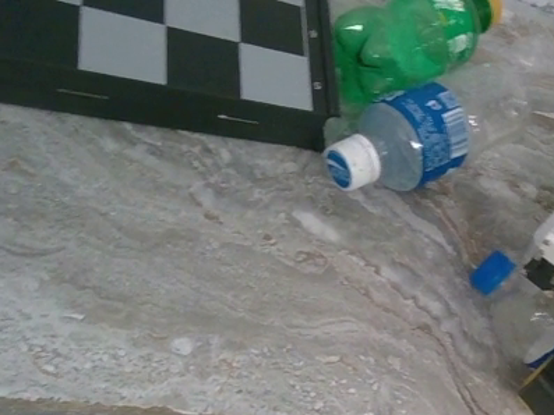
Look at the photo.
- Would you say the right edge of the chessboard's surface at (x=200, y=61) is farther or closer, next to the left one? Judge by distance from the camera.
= Farther
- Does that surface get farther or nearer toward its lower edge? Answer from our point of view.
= Nearer
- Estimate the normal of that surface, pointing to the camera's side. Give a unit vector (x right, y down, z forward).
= [0.18, -0.47, -0.87]
